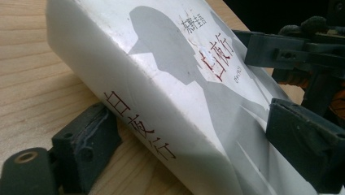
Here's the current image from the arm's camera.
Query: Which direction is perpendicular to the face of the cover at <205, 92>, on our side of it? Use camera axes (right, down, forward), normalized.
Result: (0.60, -0.42, -0.68)
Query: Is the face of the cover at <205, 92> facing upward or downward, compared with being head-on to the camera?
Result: Up.
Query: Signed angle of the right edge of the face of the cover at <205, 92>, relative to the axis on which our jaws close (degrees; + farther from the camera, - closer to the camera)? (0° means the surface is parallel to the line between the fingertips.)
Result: 37
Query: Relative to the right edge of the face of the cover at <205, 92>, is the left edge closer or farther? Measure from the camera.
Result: Closer.
